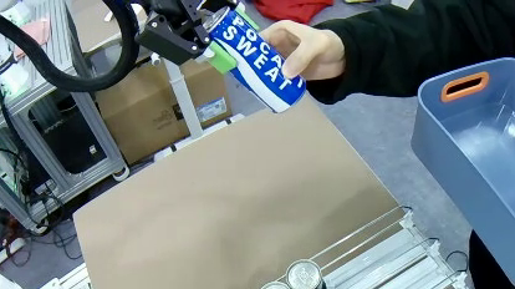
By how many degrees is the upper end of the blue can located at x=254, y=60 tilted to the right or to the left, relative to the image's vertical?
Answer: To the left by 36°
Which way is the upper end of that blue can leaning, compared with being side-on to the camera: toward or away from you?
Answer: Toward me
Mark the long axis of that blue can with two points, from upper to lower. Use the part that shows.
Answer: x=220, y=14 and x=289, y=107
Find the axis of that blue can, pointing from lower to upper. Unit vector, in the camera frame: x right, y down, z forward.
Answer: x=-0.56, y=-0.68, z=-0.48
